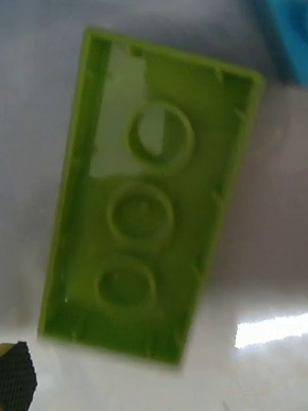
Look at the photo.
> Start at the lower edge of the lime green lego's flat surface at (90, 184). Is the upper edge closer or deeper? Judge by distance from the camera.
Closer.
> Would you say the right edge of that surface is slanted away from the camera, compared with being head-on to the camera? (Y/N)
N
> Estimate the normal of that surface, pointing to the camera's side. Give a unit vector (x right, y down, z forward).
(-0.13, 0.27, -0.96)
